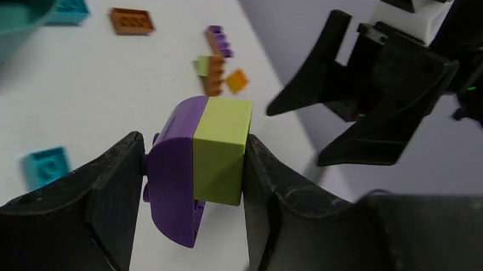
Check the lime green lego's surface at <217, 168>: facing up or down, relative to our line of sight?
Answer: down
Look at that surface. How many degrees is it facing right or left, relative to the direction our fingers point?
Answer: left by 7 degrees
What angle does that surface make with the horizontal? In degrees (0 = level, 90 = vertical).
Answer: 74 degrees
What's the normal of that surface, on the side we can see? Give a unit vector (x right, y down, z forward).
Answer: x=-0.03, y=0.53, z=-0.84
